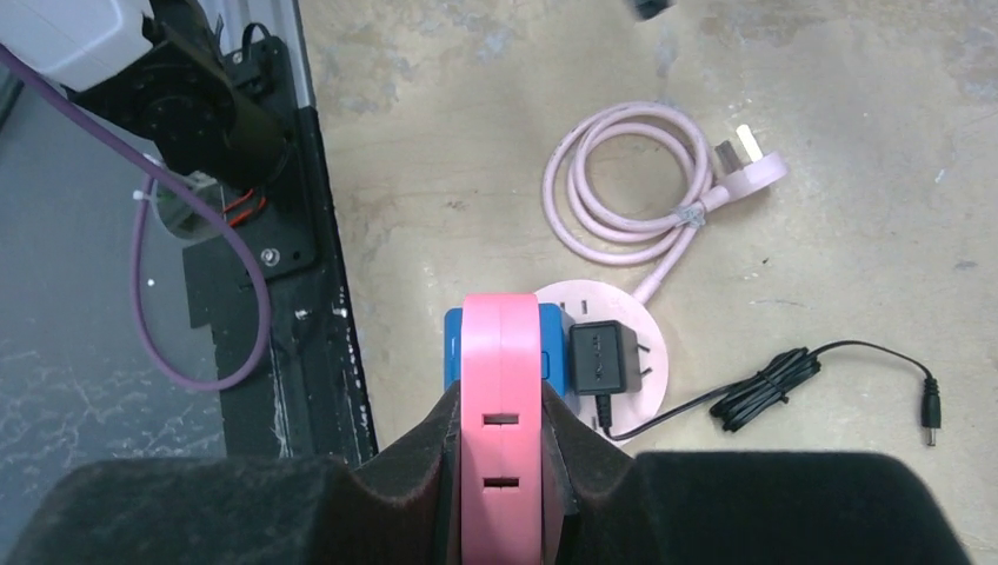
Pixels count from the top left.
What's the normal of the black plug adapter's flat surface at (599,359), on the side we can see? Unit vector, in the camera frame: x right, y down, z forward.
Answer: [-0.32, -0.22, -0.92]
